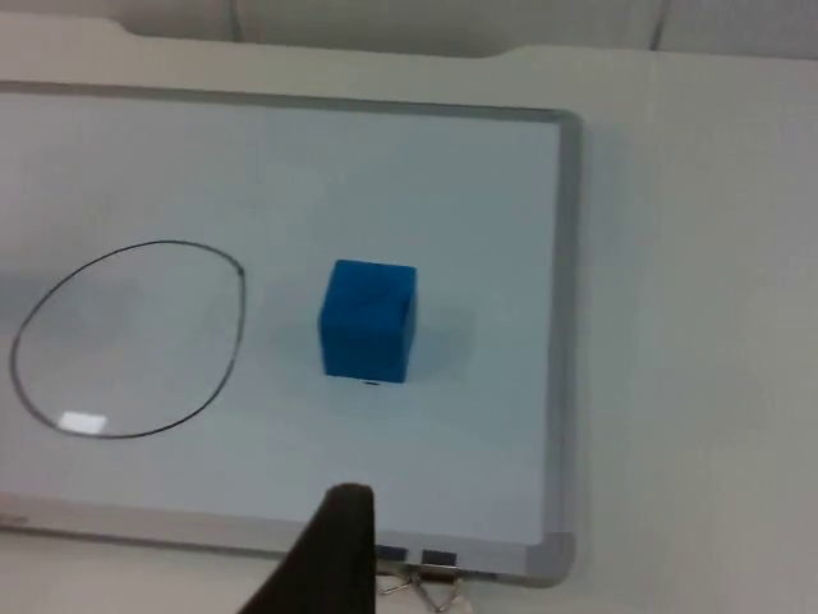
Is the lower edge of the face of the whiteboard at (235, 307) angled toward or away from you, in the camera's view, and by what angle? 43° toward me
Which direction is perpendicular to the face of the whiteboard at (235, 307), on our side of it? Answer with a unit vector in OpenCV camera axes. x=-0.04, y=-0.67, z=-0.74
